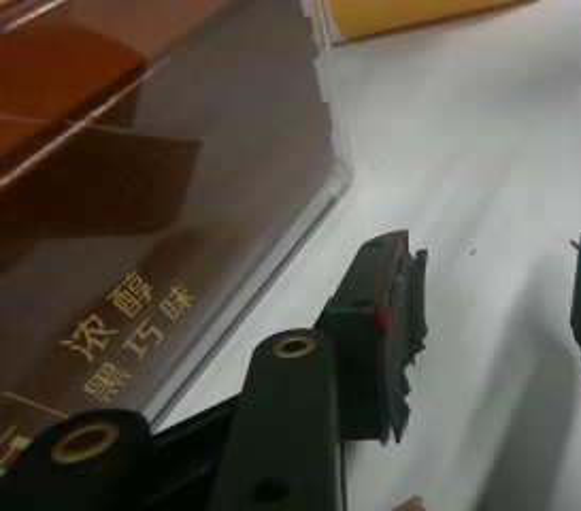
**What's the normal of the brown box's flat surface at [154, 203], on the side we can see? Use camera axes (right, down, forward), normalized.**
(0.81, 0.33, -0.49)

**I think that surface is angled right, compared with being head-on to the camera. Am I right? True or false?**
True.

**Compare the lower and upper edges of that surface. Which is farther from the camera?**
The lower edge.

